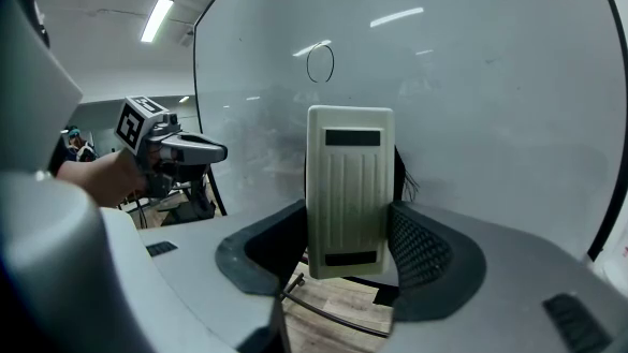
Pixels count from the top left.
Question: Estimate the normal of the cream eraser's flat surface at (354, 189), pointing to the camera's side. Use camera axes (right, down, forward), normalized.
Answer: [-0.03, 0.19, -0.98]

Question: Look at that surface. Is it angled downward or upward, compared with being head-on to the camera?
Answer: downward

